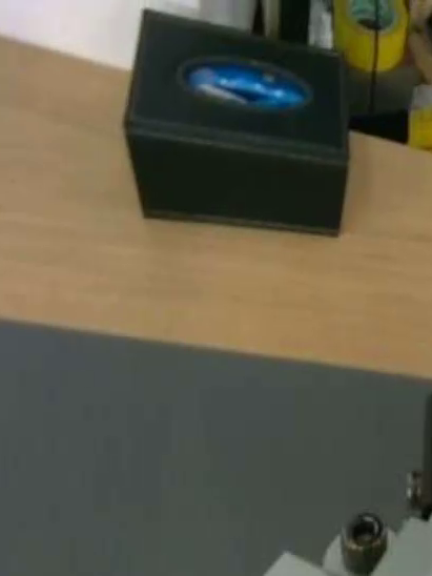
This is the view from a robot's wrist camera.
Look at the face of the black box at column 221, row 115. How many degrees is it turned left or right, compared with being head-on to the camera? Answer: 3 degrees left
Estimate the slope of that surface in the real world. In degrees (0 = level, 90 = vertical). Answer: 2 degrees
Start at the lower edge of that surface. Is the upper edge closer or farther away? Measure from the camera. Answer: Farther away
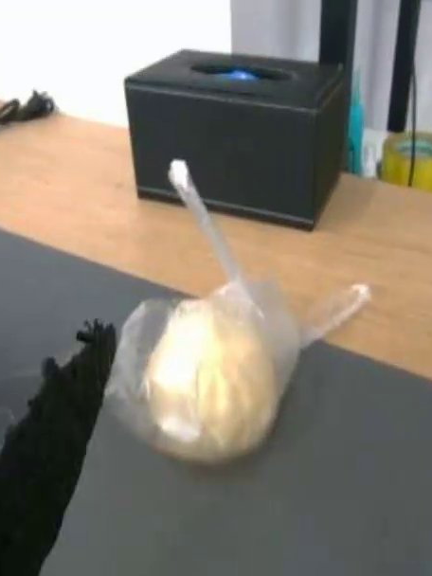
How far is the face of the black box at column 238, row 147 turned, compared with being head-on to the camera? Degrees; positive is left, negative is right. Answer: 23
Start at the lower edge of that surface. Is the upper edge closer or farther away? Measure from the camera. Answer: Closer
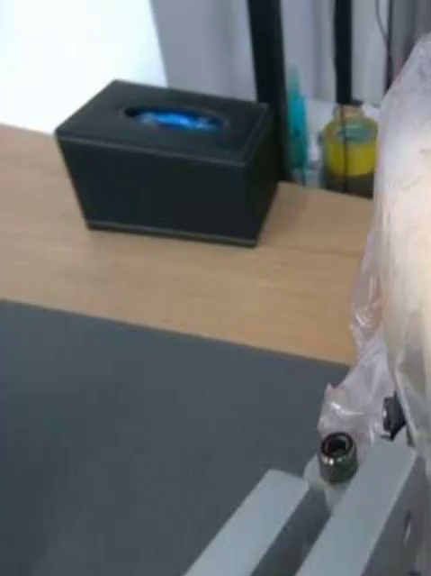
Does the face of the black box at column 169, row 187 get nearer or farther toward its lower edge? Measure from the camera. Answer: Farther
